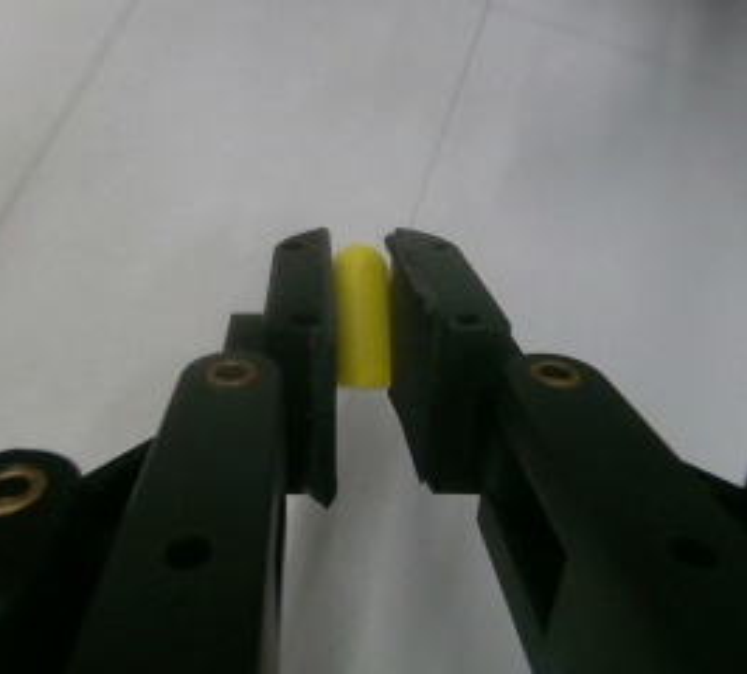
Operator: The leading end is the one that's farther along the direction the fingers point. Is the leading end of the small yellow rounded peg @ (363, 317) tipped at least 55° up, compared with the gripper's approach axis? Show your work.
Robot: Ends: upper (362, 245); lower (364, 389)
Axis, lower to upper (right, down, forward): [-0.02, -0.99, 0.16]
Fingers: [-0.09, -0.30, 0.95]
Result: yes
